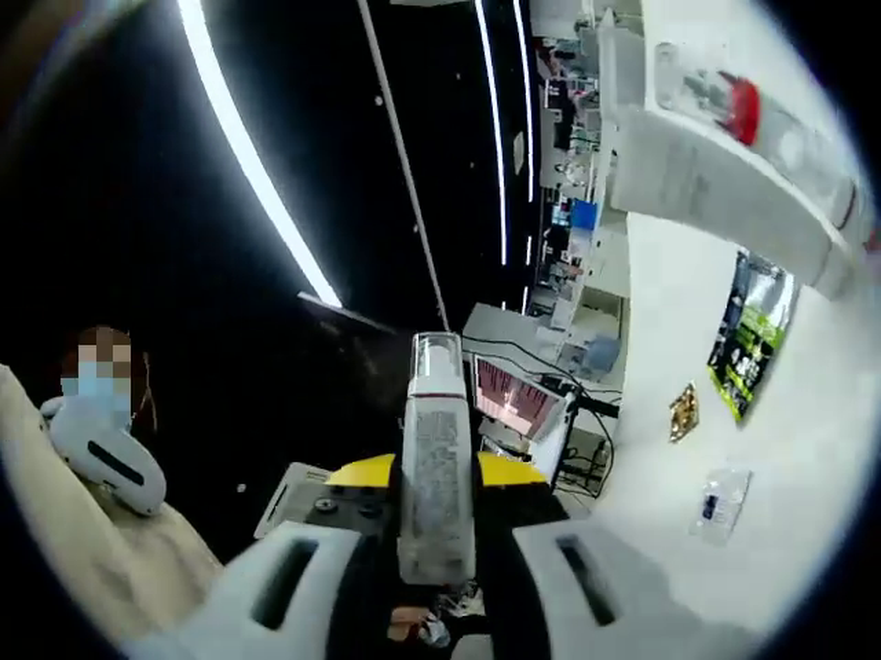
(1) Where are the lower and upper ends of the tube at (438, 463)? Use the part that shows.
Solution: (437, 590) and (439, 332)
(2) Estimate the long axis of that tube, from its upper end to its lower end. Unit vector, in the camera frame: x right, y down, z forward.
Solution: x=0.00, y=0.67, z=-0.74
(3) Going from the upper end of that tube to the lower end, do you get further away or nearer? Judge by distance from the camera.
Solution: nearer
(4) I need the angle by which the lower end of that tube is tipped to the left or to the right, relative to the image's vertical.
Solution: 0 degrees
